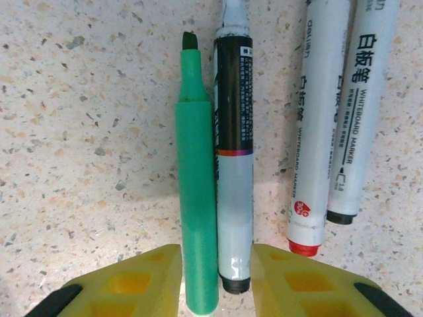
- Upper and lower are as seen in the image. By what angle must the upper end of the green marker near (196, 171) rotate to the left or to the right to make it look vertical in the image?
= Turn it 3 degrees right.
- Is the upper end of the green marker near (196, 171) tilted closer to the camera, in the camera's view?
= Yep.
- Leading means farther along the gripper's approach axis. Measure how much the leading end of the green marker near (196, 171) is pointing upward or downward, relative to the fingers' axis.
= 73 degrees up.
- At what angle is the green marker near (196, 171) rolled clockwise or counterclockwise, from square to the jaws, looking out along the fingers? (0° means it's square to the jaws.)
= 2 degrees CCW.
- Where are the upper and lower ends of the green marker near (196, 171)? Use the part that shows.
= (188, 31) and (204, 316)
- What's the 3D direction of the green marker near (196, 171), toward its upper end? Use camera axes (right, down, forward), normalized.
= [-0.05, -0.99, -0.15]
